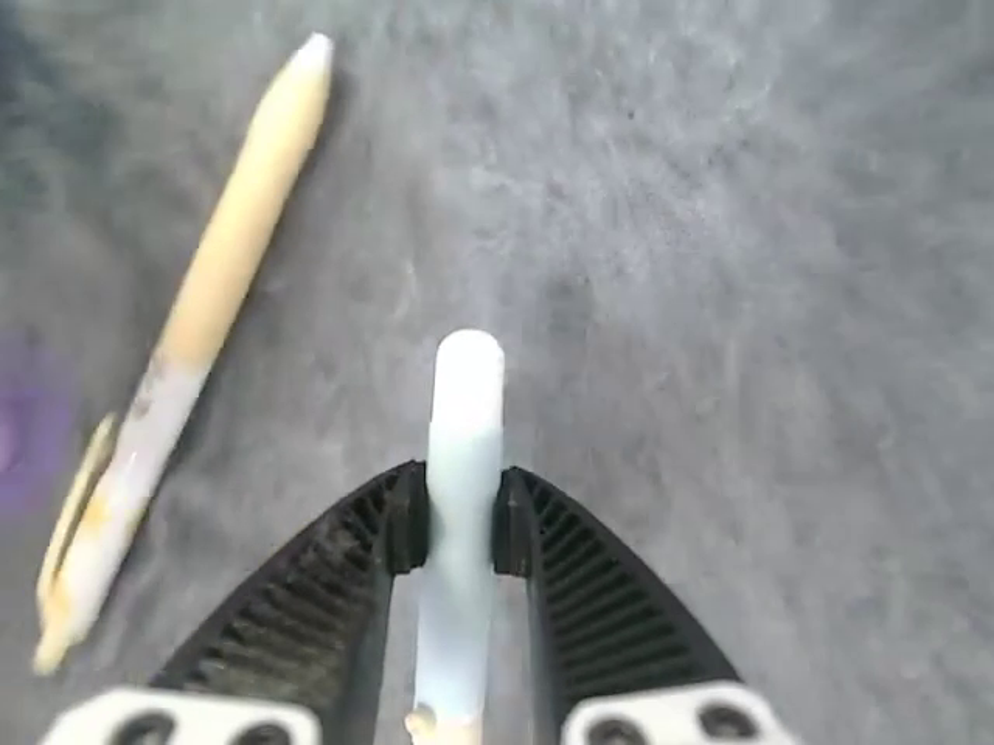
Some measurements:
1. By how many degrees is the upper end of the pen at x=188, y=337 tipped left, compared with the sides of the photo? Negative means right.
-24
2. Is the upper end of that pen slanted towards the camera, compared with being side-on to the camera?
Yes
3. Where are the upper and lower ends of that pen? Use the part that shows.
x=326, y=37 and x=37, y=672
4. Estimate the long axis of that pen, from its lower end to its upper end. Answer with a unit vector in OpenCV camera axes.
x=0.45, y=-0.88, z=-0.11
